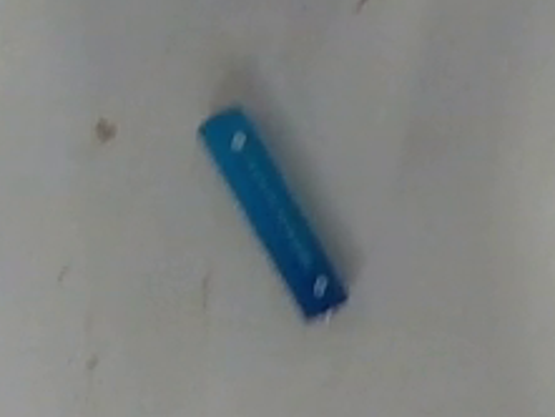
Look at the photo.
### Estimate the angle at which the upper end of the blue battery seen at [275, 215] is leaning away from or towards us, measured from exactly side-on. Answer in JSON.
{"direction": "away", "degrees": 4}

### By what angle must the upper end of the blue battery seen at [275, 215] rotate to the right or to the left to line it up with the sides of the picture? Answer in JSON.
{"turn": "right", "degrees": 30}

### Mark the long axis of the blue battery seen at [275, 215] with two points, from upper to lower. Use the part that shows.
[216, 113] and [331, 312]

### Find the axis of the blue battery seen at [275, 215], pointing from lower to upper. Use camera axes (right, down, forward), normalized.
x=-0.50, y=-0.86, z=0.08

